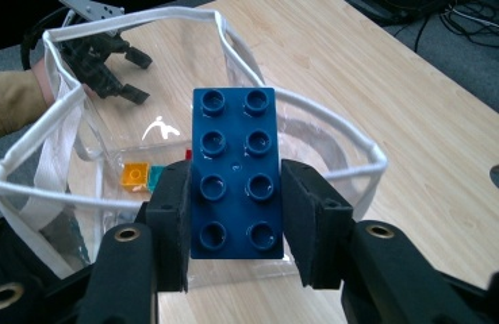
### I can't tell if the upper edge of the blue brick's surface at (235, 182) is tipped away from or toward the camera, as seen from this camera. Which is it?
Away

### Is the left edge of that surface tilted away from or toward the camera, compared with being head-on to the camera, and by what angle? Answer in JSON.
{"direction": "toward", "degrees": 1}

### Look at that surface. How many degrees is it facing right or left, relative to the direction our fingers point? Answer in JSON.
{"direction": "left", "degrees": 5}

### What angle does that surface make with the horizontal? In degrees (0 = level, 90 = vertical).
15 degrees

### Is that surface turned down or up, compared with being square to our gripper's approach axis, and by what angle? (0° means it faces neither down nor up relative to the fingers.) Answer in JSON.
{"direction": "up", "degrees": 33}

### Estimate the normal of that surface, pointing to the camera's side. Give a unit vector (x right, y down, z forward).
[0.05, -0.27, -0.96]

